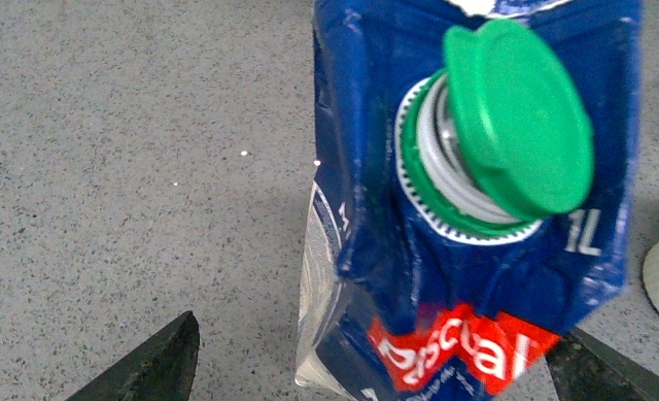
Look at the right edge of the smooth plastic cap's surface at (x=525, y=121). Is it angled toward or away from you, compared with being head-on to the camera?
away from me
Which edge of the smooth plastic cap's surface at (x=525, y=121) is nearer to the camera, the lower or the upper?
the lower edge
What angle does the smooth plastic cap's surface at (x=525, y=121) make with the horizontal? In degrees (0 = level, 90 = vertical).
27 deg
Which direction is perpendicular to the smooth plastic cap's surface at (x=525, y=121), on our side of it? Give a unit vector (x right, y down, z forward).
x=0.45, y=-0.28, z=-0.84
